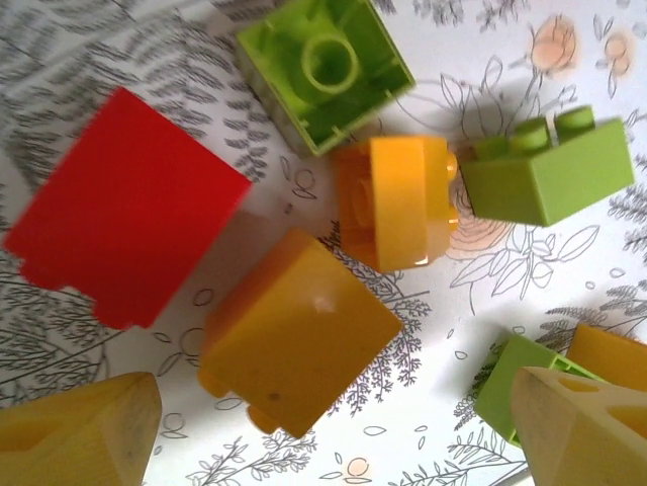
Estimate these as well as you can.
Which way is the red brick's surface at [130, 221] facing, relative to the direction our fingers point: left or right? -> Right.
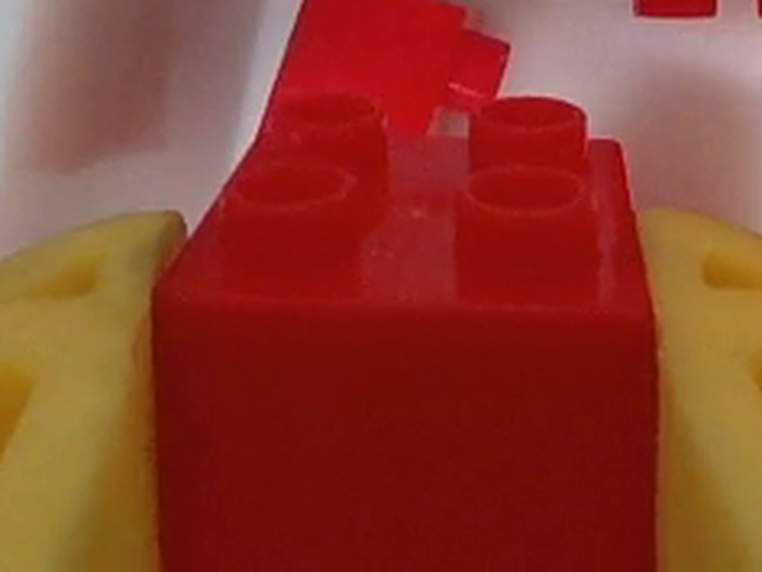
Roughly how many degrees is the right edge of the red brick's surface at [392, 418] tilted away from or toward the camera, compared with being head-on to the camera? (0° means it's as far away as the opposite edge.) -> Toward the camera by 3°.
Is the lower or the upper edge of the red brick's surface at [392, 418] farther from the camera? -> The lower edge.
